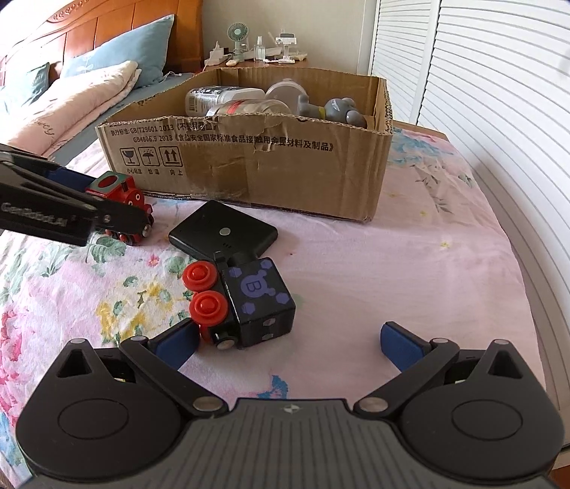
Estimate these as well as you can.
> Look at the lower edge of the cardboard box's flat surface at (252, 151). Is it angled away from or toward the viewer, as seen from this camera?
Away from the viewer.
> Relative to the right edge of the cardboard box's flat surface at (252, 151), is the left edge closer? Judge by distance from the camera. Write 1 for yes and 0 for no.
0
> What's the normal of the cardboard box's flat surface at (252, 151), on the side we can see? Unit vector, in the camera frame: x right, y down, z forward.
x=-0.25, y=0.69, z=-0.68
